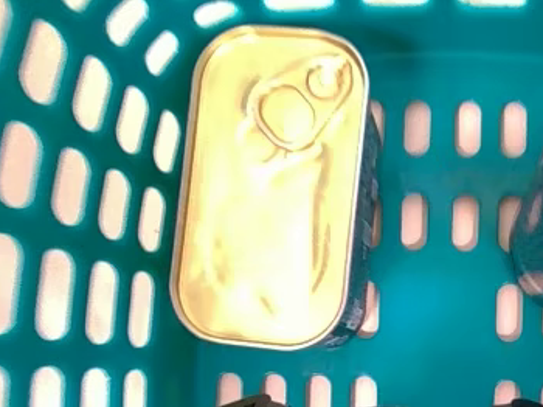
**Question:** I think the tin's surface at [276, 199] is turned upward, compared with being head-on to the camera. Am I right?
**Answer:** yep

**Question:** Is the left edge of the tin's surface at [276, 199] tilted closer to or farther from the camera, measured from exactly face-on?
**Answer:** farther

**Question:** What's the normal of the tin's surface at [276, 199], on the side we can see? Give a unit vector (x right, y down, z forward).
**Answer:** [-0.29, -0.32, -0.90]

